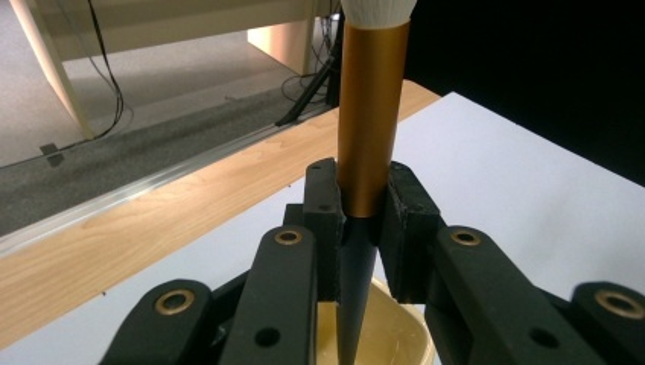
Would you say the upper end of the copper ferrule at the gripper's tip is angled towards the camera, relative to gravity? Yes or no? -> No.
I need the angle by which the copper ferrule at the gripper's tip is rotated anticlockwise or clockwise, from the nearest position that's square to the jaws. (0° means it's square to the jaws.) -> Clockwise by 2°.
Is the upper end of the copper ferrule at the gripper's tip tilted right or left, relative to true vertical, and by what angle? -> Left by 8°.
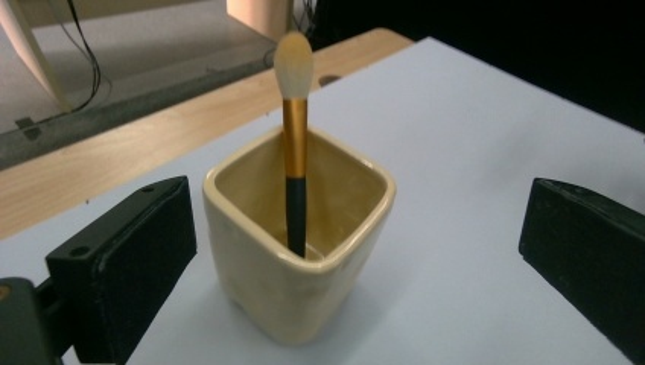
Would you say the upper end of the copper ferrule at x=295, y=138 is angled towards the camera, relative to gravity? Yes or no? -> No.
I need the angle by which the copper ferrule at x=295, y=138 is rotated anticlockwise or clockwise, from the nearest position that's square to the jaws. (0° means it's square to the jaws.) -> Clockwise by 1°.
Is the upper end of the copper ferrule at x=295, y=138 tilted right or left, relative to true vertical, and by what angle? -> Left by 7°.
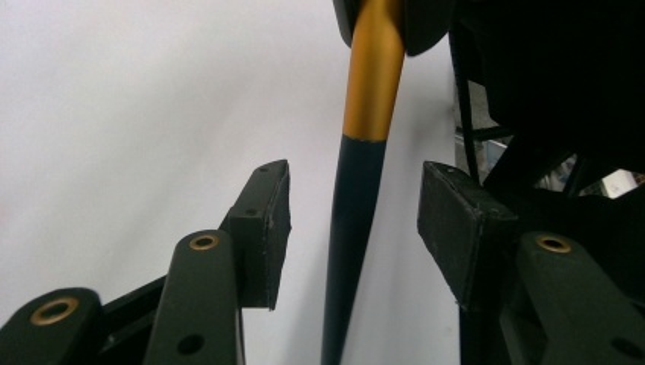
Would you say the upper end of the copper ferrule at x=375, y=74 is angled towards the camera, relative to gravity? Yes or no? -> No.
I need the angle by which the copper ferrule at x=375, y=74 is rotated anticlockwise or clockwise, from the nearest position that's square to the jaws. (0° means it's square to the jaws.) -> Clockwise by 3°.
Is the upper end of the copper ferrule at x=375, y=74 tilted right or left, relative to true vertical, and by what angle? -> Left by 24°.
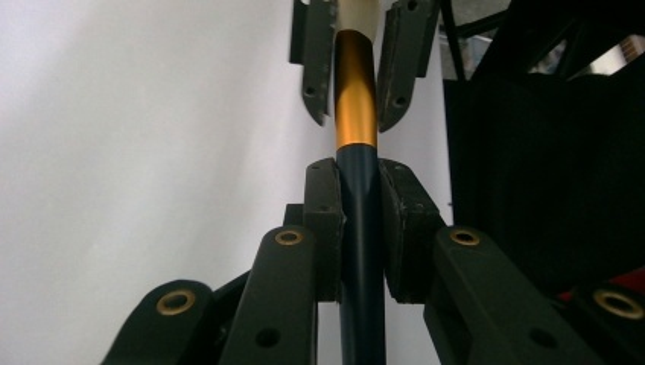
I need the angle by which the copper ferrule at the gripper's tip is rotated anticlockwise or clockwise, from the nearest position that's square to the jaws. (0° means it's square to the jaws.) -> Anticlockwise by 1°.
